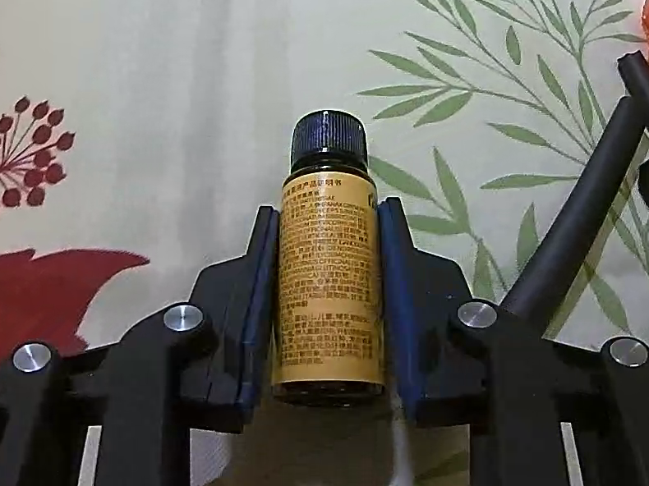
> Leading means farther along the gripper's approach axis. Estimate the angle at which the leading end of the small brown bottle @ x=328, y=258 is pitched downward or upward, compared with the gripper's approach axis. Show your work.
Ends: upper x=332, y=110; lower x=324, y=404
Axis, lower to upper (right, down, forward): x=0.03, y=-0.92, z=0.40
Fingers: x=0.00, y=-0.53, z=0.85
Result: 34° up.
